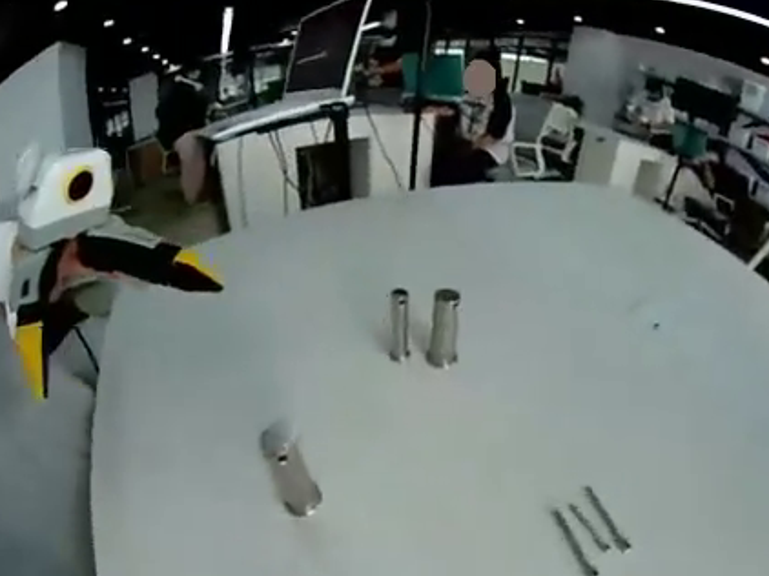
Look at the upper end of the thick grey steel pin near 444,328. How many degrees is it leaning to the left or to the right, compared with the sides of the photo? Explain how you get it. Ends: upper 448,289; lower 441,367
Result: 5 degrees right.
